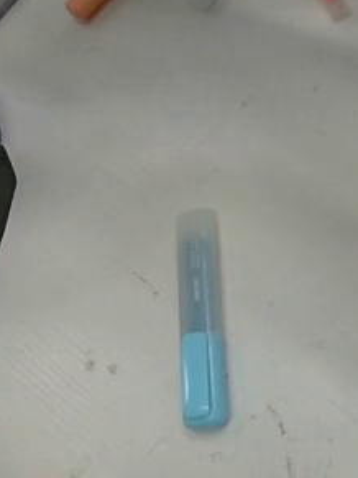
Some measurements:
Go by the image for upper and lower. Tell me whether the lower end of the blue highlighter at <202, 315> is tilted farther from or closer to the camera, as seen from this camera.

closer

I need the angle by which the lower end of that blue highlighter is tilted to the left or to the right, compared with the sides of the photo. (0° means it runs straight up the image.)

right by 3°

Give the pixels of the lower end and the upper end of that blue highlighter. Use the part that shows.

<208, 429> and <197, 210>

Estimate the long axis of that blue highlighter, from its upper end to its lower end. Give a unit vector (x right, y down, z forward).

[0.03, 0.89, -0.45]

